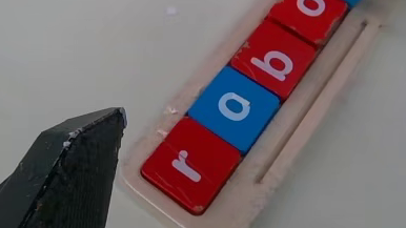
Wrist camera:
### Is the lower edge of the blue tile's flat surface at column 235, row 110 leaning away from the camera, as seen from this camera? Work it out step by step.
Normal (right, down, forward): [0.03, -0.38, -0.92]
Result: no

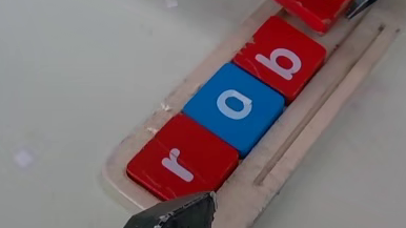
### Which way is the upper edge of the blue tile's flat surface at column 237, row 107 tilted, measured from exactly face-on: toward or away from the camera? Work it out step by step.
Normal (right, down, forward): [-0.04, -0.47, -0.88]
Result: away from the camera

